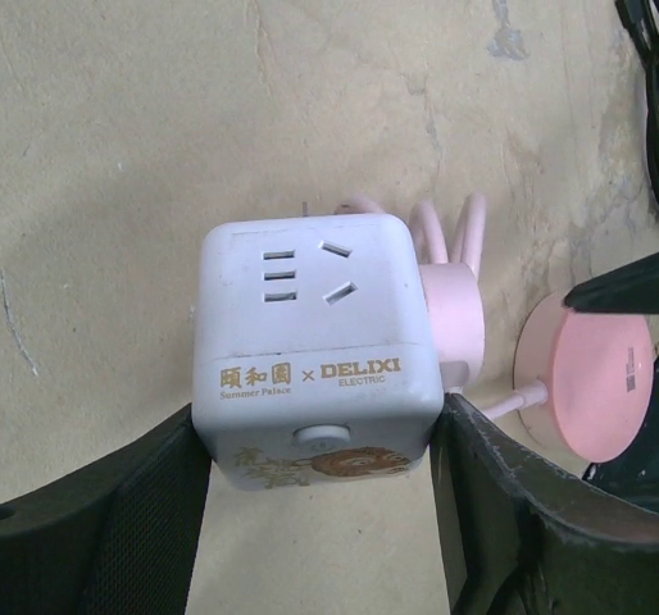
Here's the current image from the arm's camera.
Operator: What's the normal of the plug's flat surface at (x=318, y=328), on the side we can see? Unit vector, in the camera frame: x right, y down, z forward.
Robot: (-0.02, -0.52, -0.86)
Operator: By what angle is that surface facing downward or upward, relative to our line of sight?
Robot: up by 29 deg
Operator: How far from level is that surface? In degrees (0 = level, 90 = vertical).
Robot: 44 deg
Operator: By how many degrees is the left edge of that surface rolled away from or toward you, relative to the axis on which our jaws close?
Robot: toward by 1 deg
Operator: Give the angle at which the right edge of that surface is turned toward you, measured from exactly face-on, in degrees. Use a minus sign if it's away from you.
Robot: 2
